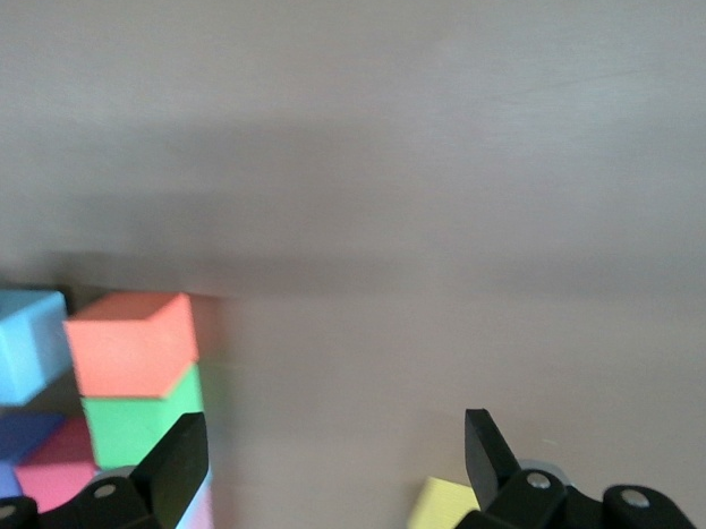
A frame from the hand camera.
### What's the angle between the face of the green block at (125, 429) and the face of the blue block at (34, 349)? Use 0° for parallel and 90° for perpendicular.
89 degrees

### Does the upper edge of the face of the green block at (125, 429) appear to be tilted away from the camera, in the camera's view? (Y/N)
N

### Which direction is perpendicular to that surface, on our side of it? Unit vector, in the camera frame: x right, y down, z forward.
[-0.05, 0.32, -0.95]

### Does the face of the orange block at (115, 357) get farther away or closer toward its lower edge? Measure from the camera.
farther away

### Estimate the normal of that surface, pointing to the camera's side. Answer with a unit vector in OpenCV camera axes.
[-0.01, 0.30, -0.95]

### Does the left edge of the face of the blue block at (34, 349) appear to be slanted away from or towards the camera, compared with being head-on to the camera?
towards

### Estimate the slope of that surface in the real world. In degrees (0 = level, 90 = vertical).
90 degrees

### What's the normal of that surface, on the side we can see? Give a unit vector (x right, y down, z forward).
[1.00, 0.03, -0.06]

